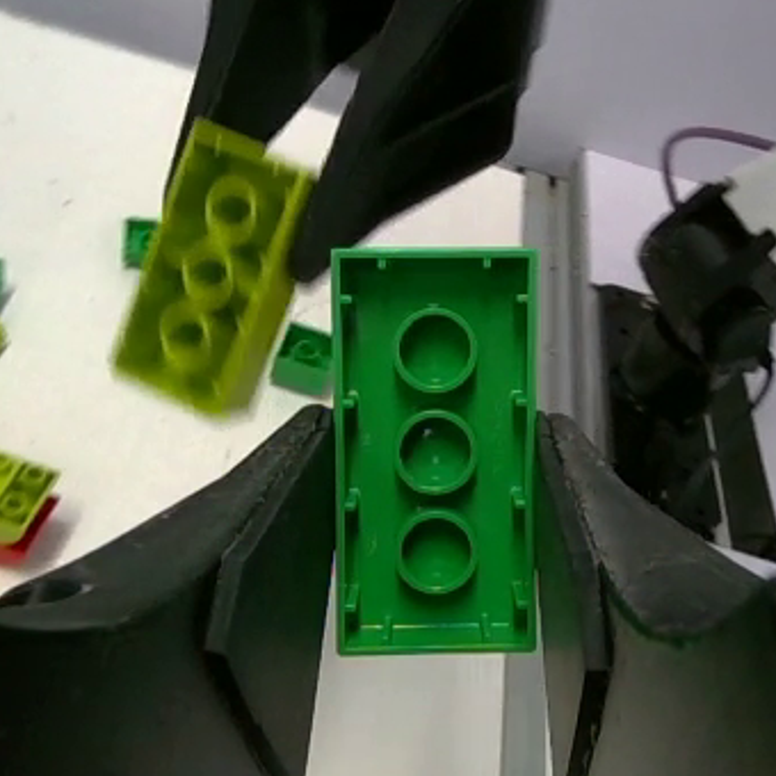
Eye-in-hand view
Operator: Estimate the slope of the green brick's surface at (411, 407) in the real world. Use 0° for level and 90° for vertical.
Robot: 47 degrees.
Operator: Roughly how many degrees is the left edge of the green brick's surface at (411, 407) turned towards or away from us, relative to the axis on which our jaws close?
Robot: Towards by 4 degrees.
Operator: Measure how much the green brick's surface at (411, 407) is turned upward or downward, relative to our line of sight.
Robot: Down by 4 degrees.
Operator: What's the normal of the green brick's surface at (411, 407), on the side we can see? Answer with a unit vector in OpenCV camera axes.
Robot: (-0.04, 0.05, -1.00)
